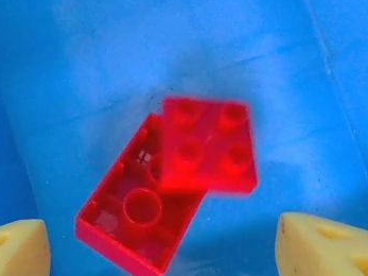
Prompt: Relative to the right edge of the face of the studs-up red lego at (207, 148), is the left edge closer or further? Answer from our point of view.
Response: Closer

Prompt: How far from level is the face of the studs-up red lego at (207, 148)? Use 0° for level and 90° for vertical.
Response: 26°

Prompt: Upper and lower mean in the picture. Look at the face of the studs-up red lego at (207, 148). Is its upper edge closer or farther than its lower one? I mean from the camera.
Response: Farther

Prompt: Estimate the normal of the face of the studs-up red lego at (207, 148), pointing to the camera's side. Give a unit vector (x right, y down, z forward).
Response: x=0.12, y=-0.36, z=-0.92

